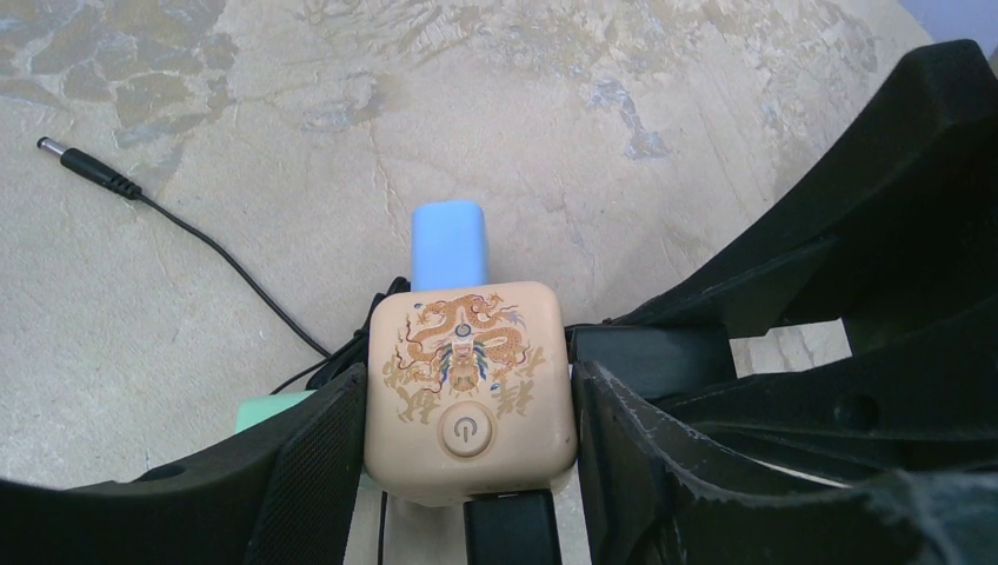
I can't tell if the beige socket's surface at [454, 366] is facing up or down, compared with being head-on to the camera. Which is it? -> Up
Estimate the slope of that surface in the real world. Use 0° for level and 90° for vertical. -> 23 deg
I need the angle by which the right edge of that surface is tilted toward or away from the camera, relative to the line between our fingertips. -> 3 deg toward the camera
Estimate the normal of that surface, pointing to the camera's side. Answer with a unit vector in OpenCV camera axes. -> (-0.06, -0.43, -0.90)
